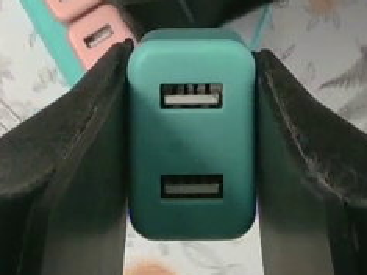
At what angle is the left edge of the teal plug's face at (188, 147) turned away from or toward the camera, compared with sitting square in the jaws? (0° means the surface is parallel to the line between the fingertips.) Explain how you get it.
Normal (right, down, forward): (0.00, 0.25, -0.97)
Line between the fingertips: (1.00, 0.01, -0.03)
Result: Toward by 2 deg
